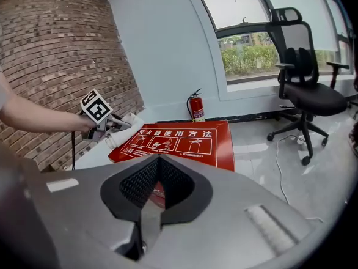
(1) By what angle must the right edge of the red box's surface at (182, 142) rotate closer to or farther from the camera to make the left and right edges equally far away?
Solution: turn it farther from the camera by 17 degrees
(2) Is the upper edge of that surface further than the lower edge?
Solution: yes
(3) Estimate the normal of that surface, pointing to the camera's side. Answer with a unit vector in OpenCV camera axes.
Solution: [-0.25, -0.70, -0.67]
